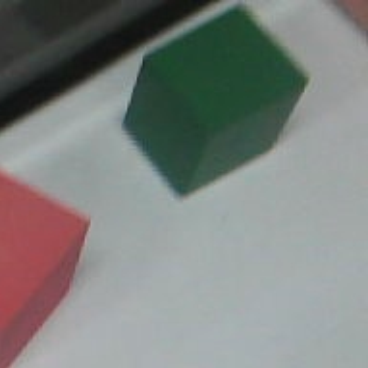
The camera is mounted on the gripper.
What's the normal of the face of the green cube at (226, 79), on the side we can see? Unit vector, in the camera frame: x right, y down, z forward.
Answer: (0.19, -0.52, -0.83)
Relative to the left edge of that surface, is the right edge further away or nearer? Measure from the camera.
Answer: further away
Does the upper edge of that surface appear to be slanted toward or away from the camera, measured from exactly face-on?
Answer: away from the camera
